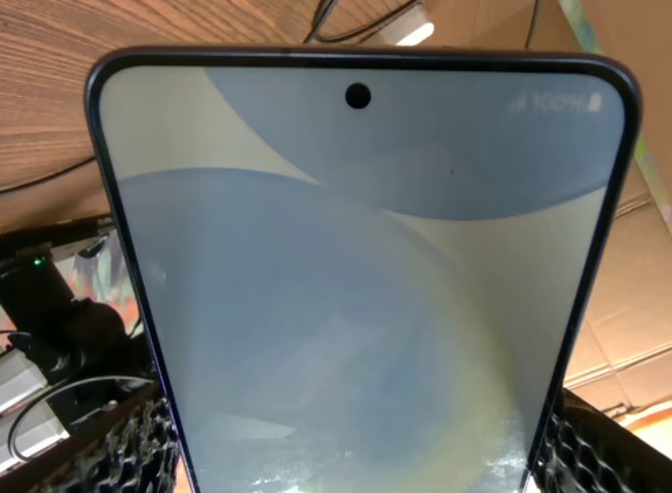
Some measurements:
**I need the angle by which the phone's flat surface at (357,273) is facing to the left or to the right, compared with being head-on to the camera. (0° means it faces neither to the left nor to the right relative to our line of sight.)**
3° left.

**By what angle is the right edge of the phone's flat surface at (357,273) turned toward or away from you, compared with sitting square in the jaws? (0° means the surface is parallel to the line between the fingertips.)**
1° toward.

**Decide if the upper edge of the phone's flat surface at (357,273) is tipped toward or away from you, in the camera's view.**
Toward.

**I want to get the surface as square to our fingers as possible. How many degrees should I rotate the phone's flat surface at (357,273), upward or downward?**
Turn it 1° up.

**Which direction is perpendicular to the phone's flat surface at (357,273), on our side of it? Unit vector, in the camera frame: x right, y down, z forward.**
(-0.08, 0.45, -0.89)

